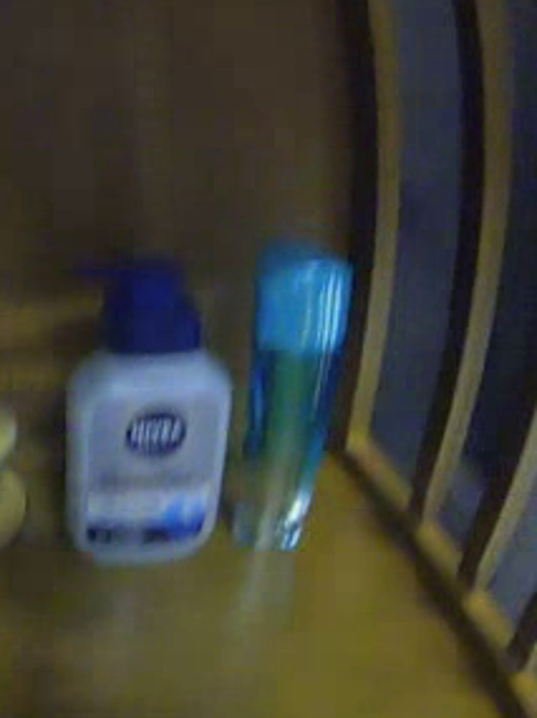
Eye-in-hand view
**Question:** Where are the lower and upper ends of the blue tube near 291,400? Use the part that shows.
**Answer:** 262,551 and 305,246

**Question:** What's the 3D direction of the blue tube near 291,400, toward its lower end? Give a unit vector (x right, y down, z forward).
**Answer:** [-0.09, 0.87, 0.48]

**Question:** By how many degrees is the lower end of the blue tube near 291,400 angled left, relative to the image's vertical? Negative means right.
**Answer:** 8

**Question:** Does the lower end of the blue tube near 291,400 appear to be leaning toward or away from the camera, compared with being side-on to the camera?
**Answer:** away

